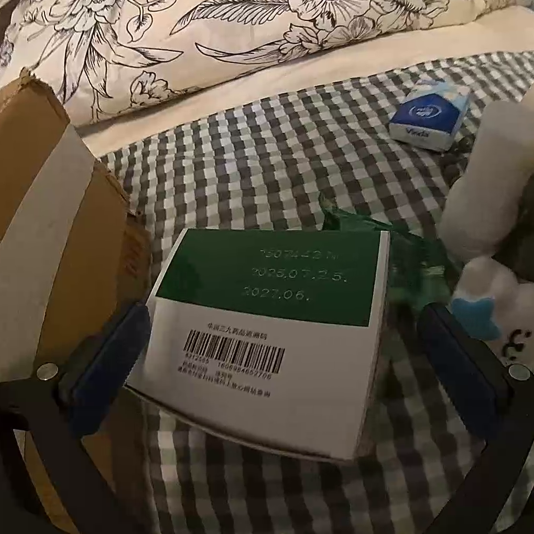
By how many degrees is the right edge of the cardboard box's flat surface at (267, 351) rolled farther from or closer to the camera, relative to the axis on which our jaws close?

Closer by 18 deg.

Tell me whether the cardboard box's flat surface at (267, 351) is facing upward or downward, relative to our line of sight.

Up.

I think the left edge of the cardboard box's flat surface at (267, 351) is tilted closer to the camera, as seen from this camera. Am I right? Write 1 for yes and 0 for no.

0

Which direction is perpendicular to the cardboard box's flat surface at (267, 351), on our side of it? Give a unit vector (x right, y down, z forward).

[-0.33, -0.50, -0.80]

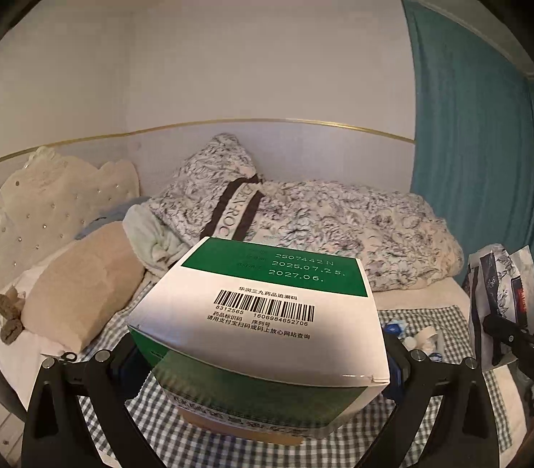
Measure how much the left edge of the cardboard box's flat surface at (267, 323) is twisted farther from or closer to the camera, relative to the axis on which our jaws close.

Closer by 2 deg.

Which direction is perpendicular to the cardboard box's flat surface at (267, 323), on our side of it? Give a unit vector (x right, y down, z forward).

[0.06, -0.88, -0.48]

